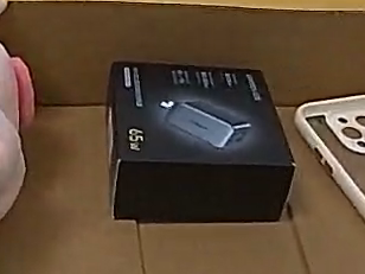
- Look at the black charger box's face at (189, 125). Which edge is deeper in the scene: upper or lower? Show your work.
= Normal (right, down, forward): (0.14, -0.79, -0.60)
Result: Upper
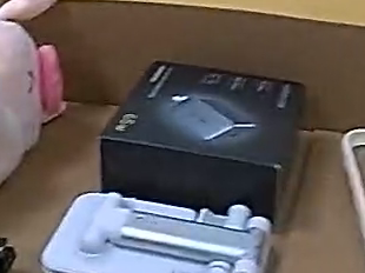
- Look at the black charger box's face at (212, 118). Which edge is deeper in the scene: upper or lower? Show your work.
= Normal (right, down, forward): (0.02, -0.85, -0.53)
Result: Upper
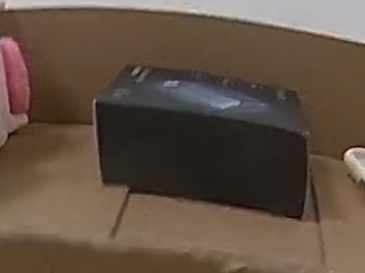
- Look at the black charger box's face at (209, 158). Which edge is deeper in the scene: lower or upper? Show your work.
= Normal (right, down, forward): (-0.10, 0.20, -0.97)
Result: Lower
